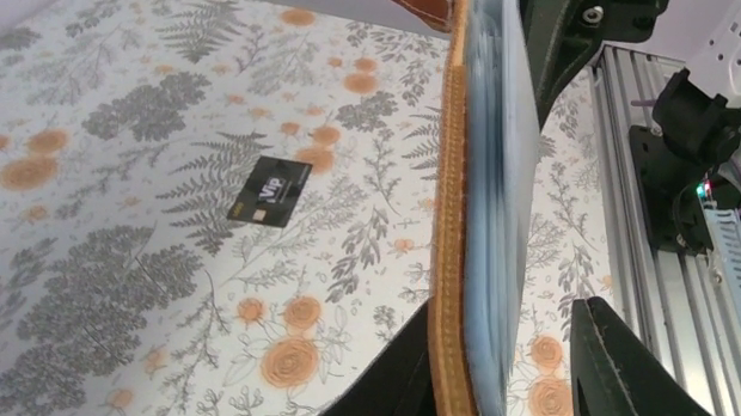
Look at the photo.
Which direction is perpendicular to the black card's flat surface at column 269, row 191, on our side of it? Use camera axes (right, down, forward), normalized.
x=0.03, y=-0.65, z=-0.76
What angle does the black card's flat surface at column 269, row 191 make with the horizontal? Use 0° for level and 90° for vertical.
0°.
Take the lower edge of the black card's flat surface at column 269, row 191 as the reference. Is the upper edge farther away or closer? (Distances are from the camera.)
Farther away.
